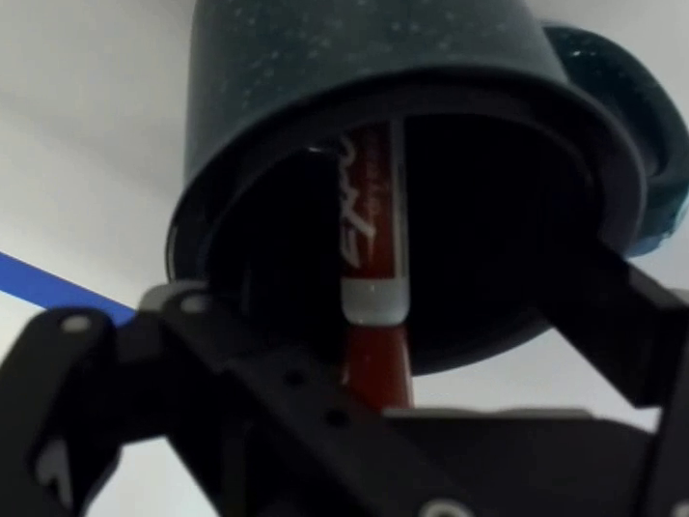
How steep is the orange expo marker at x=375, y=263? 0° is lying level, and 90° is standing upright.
50°
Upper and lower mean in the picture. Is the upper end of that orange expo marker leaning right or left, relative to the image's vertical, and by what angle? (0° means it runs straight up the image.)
0°
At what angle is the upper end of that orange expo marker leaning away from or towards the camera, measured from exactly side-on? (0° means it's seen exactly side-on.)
2° towards
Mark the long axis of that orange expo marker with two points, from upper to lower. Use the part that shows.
x=374, y=125 and x=375, y=409
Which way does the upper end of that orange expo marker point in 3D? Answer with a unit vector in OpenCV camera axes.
x=0.01, y=-1.00, z=-0.03
